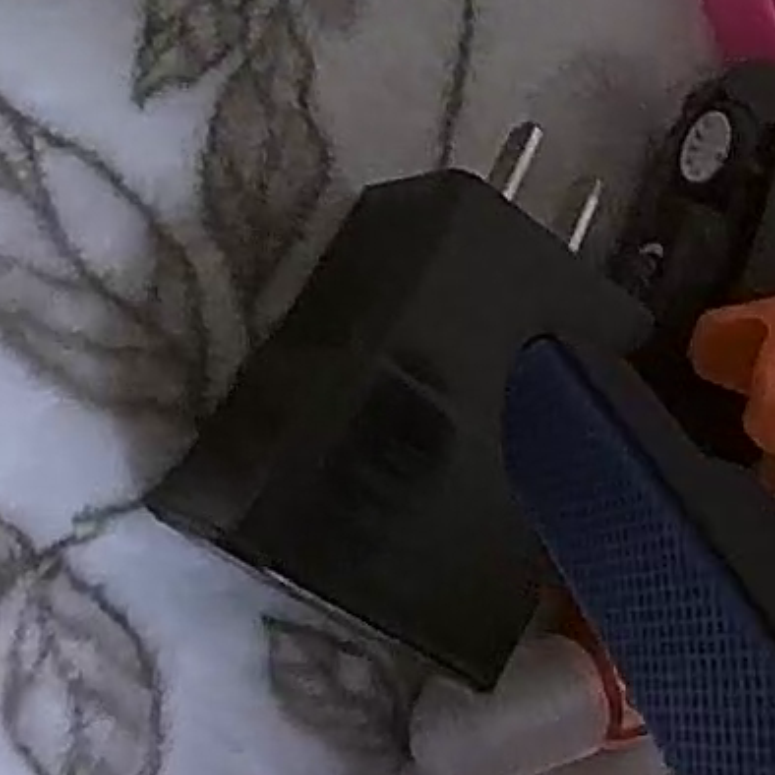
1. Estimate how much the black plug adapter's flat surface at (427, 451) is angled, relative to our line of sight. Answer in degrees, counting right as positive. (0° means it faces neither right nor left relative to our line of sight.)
32
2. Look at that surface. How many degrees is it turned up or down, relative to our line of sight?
down by 6 degrees
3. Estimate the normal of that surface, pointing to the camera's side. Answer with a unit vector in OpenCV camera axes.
[0.50, 0.05, -0.86]
